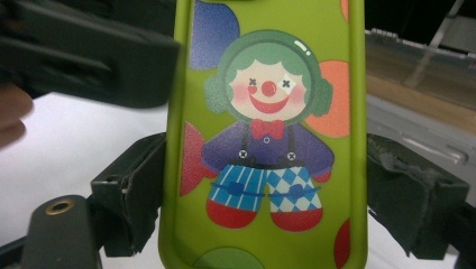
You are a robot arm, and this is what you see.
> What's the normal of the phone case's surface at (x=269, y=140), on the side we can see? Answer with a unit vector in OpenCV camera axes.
[-0.04, -0.11, -0.99]
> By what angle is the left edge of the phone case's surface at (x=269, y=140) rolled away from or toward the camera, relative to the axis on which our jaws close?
3° away.
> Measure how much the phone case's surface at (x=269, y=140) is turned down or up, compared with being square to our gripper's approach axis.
23° up.
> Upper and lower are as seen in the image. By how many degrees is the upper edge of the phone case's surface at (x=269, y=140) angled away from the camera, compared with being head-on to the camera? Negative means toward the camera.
5
